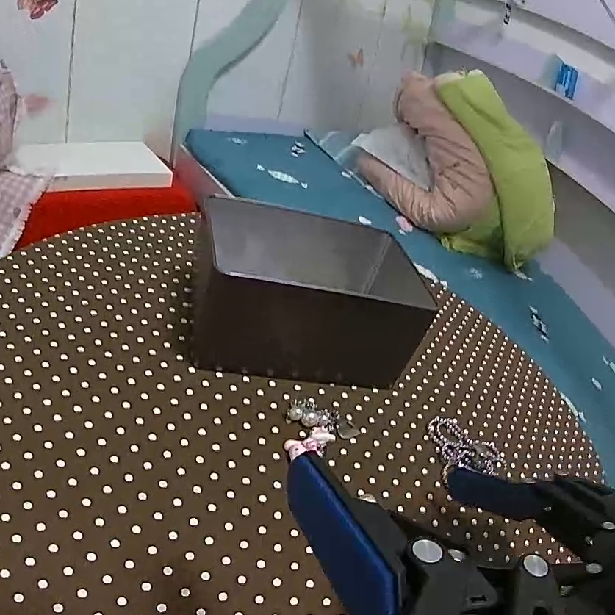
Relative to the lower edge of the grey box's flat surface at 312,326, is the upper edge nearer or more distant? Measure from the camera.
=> Nearer
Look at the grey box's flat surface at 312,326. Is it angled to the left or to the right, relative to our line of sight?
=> Right
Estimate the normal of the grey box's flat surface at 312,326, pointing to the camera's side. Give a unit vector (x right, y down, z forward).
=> [0.21, 0.62, -0.75]
